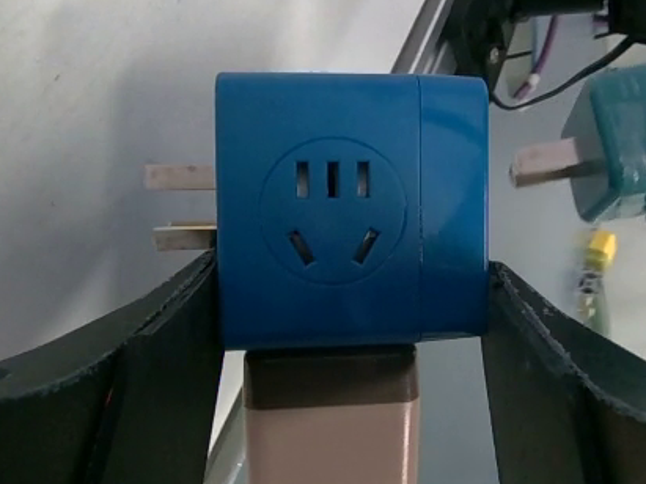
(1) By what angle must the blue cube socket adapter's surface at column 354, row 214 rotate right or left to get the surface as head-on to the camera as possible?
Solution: turn it 6° left
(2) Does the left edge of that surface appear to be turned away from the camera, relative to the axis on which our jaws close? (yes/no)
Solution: no
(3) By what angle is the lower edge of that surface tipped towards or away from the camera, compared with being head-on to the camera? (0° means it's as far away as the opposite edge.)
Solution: 2° away
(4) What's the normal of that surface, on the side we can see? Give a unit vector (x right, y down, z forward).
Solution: [0.06, 0.07, -1.00]
